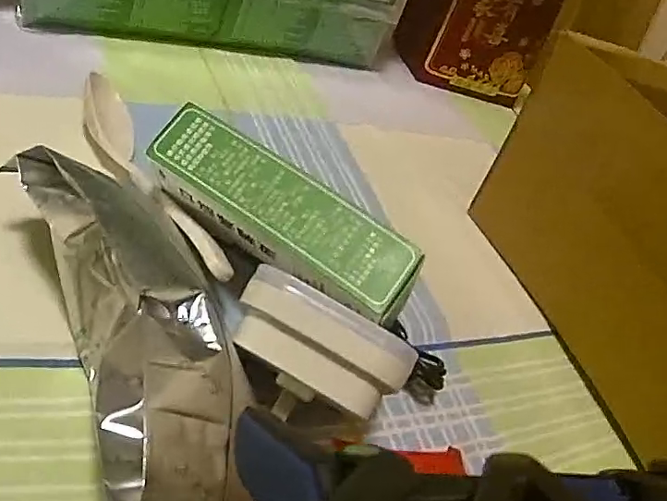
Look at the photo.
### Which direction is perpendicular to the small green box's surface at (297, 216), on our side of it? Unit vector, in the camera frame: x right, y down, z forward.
[0.04, -0.37, -0.93]

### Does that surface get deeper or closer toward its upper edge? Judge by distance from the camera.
Deeper.

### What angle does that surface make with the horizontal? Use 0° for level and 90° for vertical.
35 degrees.

